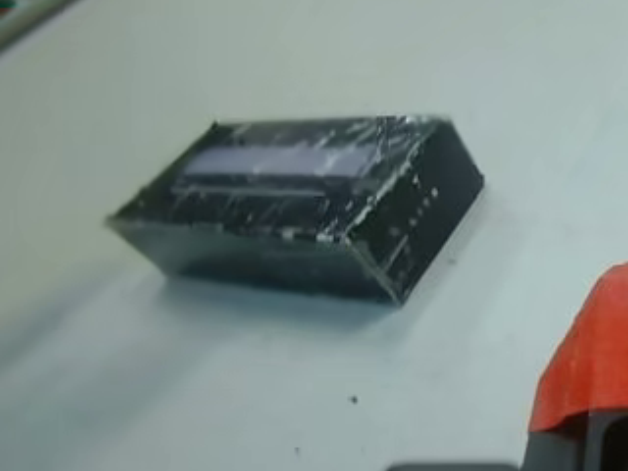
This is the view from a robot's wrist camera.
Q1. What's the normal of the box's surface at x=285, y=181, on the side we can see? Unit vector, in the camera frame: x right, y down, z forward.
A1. (-0.58, -0.67, -0.46)

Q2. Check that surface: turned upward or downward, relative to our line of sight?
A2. Up.

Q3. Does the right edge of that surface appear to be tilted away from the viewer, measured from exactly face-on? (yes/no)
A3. No.

